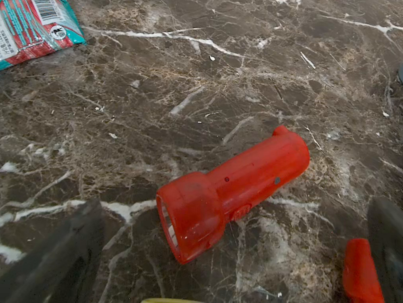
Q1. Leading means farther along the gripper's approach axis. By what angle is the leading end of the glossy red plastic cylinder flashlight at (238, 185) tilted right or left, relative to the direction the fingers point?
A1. right by 53°

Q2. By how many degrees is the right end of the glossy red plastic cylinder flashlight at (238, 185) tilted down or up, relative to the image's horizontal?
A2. up by 33°

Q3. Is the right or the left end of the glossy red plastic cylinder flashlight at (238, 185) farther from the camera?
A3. right

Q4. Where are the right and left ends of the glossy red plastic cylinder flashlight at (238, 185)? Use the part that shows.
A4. (304, 142) and (164, 233)

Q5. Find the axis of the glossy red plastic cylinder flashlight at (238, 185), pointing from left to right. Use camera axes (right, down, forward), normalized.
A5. (0.85, -0.38, 0.37)

